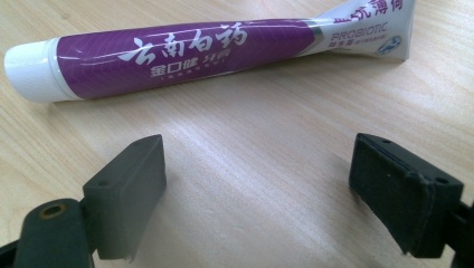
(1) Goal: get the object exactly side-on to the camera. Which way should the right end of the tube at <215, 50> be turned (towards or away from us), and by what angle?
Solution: Turn it towards us by 5°.
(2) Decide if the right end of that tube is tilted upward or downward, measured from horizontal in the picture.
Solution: Up.
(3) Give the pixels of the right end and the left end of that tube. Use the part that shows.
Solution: <411, 21> and <10, 82>
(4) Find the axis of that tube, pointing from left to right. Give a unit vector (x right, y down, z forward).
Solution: [0.98, -0.18, 0.08]
